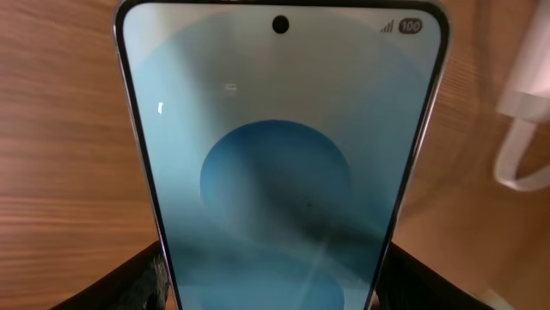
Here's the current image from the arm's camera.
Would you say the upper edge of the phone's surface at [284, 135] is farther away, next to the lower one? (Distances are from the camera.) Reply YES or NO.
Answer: NO
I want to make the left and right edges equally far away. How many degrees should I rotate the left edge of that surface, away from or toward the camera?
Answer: Turn it 3 deg away from the camera
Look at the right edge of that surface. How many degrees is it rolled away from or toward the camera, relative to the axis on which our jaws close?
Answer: 1 deg away
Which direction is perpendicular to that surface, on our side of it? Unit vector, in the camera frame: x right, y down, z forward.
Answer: [0.01, 0.42, -0.91]
